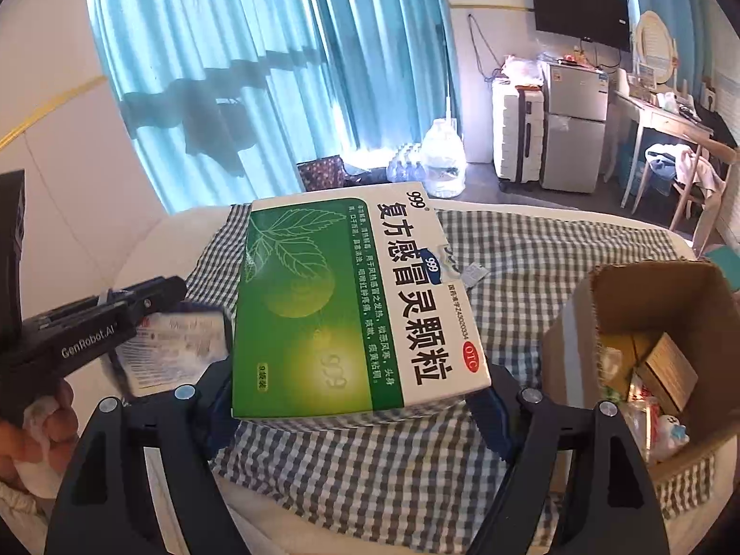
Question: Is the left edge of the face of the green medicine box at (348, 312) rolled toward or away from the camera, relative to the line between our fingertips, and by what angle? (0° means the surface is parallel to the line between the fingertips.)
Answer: 5 degrees away

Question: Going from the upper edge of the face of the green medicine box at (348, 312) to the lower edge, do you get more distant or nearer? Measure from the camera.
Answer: nearer

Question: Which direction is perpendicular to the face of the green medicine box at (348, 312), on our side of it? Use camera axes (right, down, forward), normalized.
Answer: [-0.05, -0.54, -0.84]

